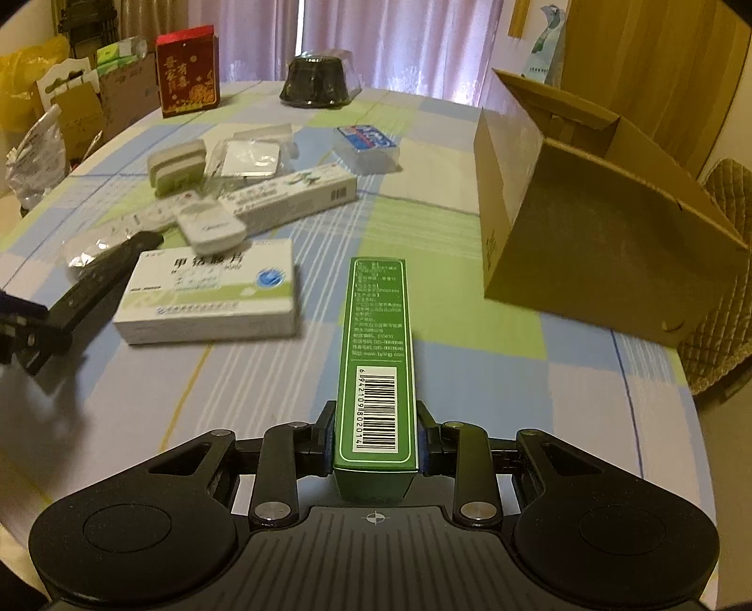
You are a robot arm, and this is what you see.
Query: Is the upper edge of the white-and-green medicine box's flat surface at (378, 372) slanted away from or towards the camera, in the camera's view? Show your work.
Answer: Normal (right, down, forward): [0.05, -0.71, -0.70]
Result: Away from the camera.
